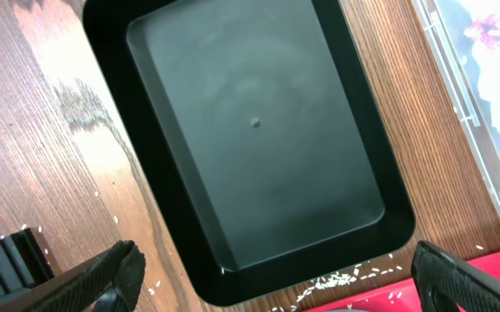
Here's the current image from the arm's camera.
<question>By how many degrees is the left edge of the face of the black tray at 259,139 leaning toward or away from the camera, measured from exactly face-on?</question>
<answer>away from the camera by 6°</answer>
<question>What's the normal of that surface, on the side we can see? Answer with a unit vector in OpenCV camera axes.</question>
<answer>(-0.14, 0.10, -0.98)</answer>
